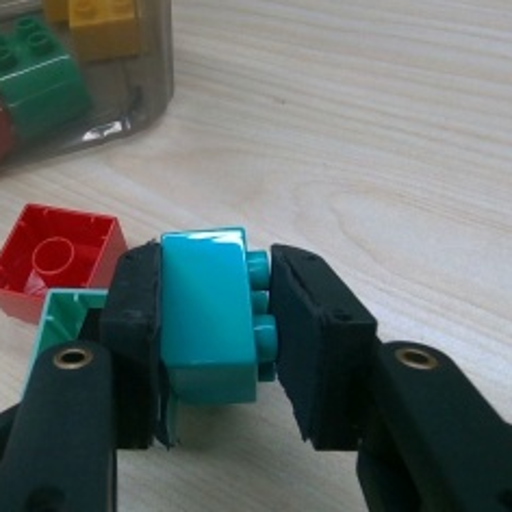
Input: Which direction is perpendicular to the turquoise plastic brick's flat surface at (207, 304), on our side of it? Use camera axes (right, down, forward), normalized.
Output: x=0.05, y=-0.50, z=-0.87
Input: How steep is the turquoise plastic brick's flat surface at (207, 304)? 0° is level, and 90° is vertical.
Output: 3 degrees
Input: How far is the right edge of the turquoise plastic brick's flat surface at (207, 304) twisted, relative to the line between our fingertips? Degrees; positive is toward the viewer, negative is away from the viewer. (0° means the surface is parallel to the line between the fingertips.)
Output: 6
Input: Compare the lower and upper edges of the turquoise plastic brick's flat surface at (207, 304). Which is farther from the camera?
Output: the upper edge
